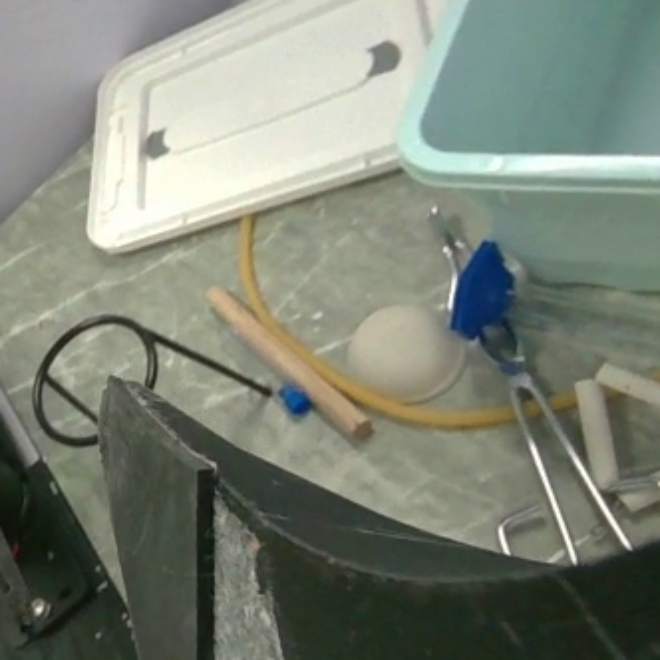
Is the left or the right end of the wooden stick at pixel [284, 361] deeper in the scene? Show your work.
Ends: right [367, 435]; left [207, 291]
Axis, left to right (right, down, forward): (0.62, 0.54, -0.56)
Result: Left
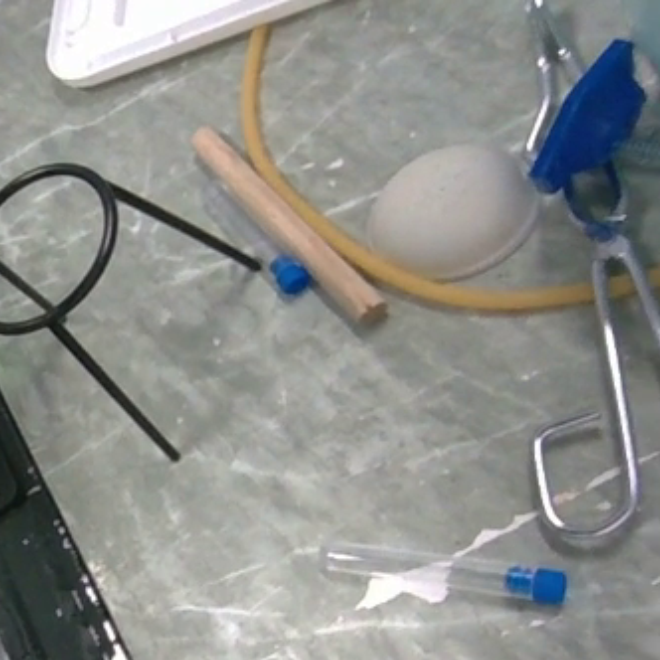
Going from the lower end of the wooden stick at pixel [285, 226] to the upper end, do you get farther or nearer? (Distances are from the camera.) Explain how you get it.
Ends: upper [193, 134]; lower [379, 321]
Axis, lower to upper (right, down, forward): (-0.56, -0.68, 0.48)
Result: Farther
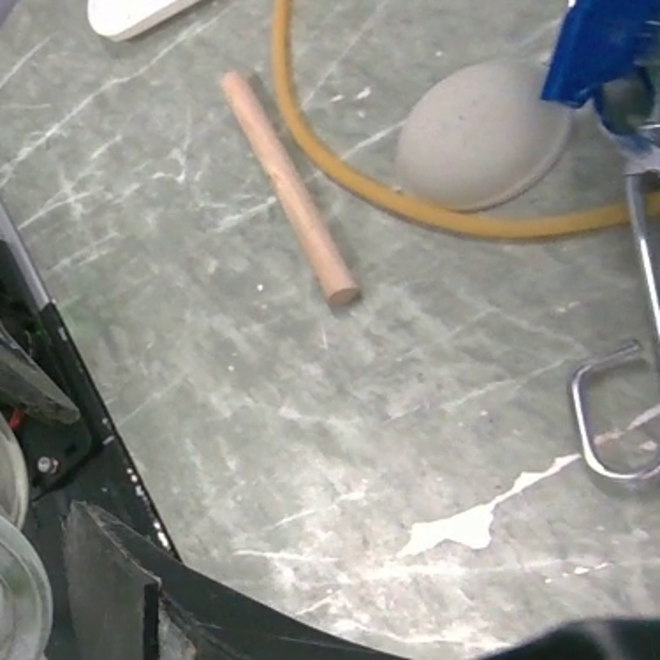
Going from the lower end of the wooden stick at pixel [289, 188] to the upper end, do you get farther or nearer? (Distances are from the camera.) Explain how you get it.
Ends: upper [230, 71]; lower [346, 303]
Axis, lower to upper (right, down, forward): (-0.38, -0.84, 0.39)
Result: Farther
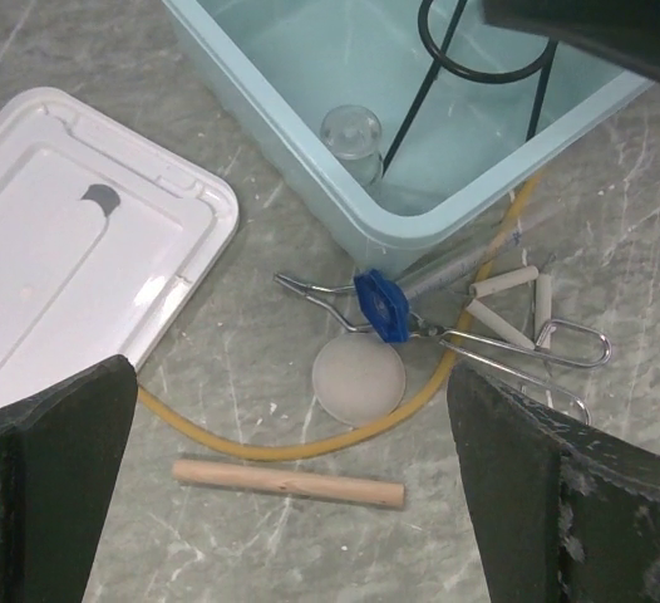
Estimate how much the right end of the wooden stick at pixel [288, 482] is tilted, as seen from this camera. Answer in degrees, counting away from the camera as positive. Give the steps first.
Ends: right [404, 495]; left [172, 469]
Axis, left to right (right, down, forward): (1.00, 0.09, -0.03)
Result: -4
